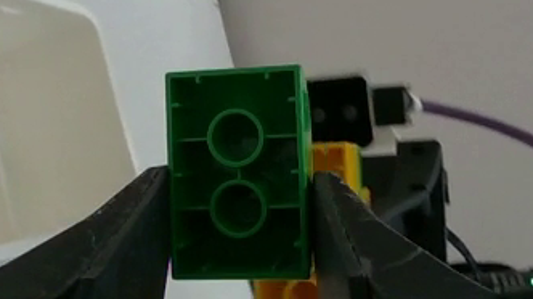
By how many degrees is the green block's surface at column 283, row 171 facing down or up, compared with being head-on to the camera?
up by 3 deg
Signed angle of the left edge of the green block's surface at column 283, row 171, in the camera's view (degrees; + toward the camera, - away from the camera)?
-6
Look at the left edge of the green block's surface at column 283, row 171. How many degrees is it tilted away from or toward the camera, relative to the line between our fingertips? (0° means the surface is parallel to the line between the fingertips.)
away by 6 deg
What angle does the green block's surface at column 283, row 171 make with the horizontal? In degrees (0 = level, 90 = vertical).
76 deg
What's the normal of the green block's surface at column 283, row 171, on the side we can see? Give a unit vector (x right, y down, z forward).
x=-0.13, y=-0.08, z=-0.99
